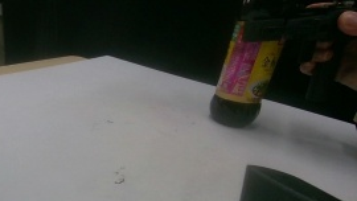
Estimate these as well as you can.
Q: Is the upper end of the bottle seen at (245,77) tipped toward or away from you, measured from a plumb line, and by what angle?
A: Away from me by 4°.
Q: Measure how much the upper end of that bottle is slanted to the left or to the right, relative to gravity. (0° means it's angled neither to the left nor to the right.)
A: To the left by 4°.
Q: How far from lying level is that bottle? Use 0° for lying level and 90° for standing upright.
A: 85°.
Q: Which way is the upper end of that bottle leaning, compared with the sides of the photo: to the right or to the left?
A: To the right.
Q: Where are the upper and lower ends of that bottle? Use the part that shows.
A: (264,23) and (228,126)
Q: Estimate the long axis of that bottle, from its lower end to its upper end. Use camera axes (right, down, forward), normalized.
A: x=0.21, y=-0.95, z=-0.22
